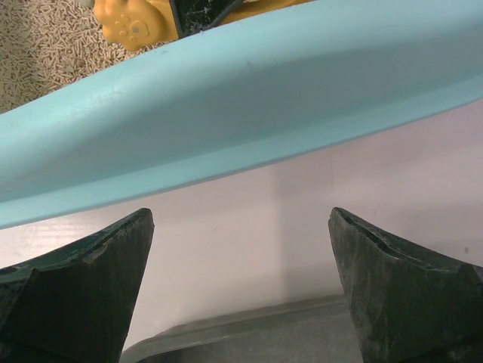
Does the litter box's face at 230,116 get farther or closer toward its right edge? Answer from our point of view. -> farther
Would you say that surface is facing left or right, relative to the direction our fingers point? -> right
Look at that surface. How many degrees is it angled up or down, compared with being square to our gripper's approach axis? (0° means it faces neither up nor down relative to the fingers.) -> down by 23 degrees
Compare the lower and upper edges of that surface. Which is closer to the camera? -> upper
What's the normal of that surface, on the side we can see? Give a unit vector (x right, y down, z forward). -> (0.26, 0.93, -0.27)
